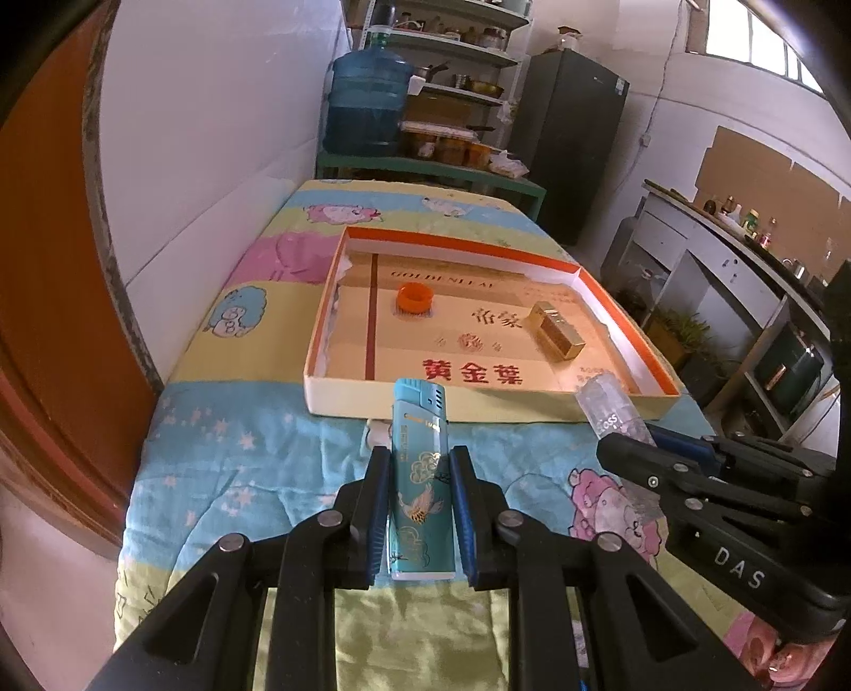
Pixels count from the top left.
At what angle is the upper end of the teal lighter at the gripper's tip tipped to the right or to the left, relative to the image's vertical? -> 0 degrees.
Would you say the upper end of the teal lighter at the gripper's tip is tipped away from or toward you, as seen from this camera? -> Away.
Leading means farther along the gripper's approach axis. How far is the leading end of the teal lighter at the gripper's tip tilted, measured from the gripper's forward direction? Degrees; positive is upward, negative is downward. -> 39
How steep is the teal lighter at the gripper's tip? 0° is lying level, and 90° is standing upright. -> 10 degrees.
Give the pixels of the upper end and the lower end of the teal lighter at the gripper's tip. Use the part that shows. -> (419, 378) and (419, 580)
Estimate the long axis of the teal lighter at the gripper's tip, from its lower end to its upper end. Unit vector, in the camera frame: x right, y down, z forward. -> x=-0.01, y=-0.77, z=0.64
